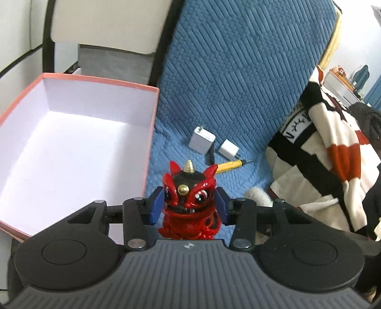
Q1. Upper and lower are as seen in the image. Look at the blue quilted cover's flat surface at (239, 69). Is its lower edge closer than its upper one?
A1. nope

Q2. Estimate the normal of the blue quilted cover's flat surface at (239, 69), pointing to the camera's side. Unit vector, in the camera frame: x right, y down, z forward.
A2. [0.07, 0.69, -0.72]

